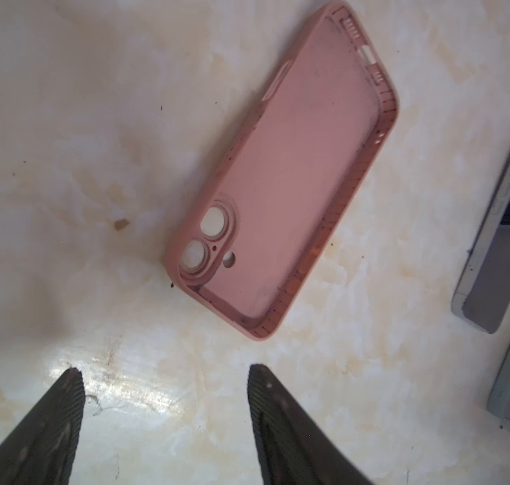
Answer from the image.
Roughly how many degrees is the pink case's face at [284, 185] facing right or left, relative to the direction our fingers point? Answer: 21° right
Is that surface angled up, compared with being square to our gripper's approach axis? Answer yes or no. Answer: yes
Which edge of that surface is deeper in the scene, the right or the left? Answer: right
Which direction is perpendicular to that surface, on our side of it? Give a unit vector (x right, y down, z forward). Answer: x=0.63, y=0.17, z=-0.76
